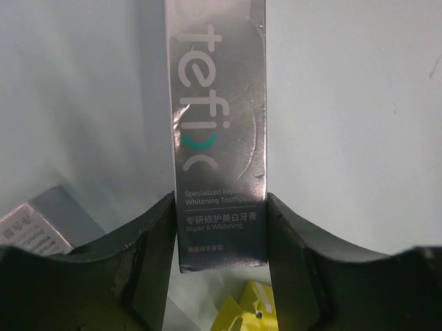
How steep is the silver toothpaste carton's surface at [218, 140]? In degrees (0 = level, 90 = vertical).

8°

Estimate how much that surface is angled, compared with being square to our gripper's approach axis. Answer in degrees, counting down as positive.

-45

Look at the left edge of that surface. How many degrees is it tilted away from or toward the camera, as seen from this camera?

toward by 4°

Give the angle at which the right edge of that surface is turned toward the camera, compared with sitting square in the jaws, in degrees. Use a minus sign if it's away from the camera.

-6

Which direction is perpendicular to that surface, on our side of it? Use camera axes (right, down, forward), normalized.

x=0.09, y=0.10, z=-0.99

